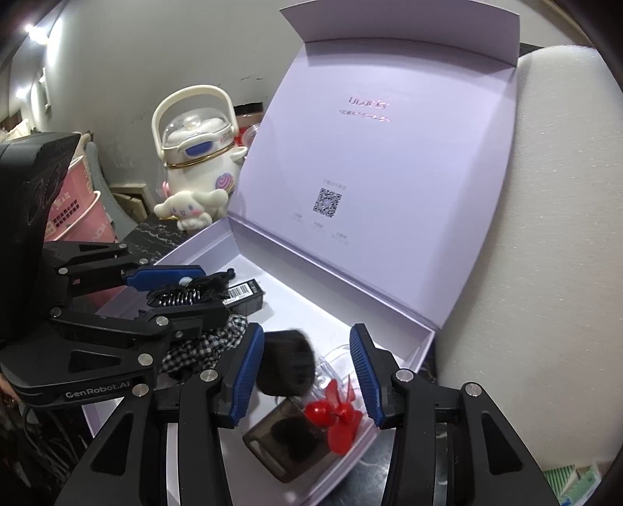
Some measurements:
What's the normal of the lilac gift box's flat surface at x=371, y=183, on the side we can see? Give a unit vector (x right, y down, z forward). [-0.53, -0.03, -0.85]
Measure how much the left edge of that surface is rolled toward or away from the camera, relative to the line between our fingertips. 33° away.
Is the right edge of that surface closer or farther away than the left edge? Closer.
